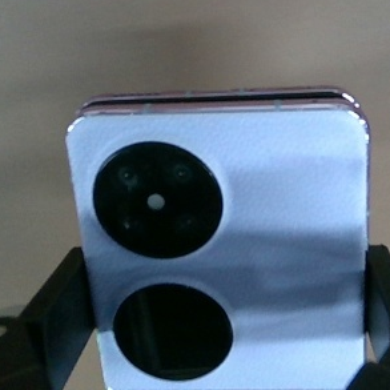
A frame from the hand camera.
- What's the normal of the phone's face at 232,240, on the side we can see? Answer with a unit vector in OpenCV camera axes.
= [-0.08, 0.48, -0.87]
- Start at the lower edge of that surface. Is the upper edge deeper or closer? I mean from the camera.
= closer
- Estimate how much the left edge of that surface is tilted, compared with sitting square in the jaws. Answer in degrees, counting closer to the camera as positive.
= 2
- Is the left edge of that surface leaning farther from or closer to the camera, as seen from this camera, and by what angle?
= 1° farther from the camera
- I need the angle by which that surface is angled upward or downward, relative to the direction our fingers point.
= 9° downward
